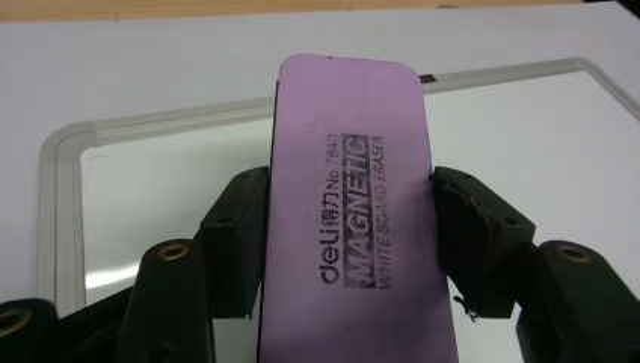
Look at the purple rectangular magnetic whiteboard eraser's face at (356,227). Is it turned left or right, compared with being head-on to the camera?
right
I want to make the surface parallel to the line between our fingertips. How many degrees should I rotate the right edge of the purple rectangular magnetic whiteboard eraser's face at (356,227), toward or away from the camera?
turn it 7 degrees toward the camera
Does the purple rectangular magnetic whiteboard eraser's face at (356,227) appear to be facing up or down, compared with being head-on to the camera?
up
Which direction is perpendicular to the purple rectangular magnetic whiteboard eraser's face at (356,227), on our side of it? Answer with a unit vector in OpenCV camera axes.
x=0.12, y=-0.41, z=-0.90
